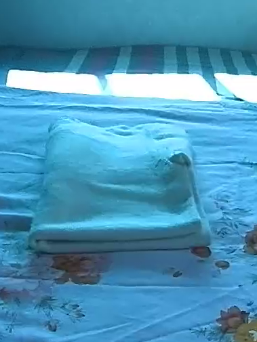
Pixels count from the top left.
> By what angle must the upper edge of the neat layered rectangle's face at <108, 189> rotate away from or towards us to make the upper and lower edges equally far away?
turn it towards us by 50 degrees
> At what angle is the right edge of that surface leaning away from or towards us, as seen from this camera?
away from us by 4 degrees
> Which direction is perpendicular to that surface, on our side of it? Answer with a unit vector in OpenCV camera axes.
(0.07, -0.79, -0.61)
